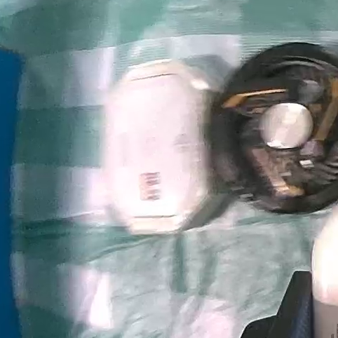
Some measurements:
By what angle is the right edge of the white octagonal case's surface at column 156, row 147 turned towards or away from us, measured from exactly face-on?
towards us by 33 degrees
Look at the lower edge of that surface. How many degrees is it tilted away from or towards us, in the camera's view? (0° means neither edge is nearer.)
towards us by 4 degrees
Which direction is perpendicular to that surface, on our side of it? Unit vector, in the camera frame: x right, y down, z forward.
x=-0.53, y=-0.01, z=-0.85
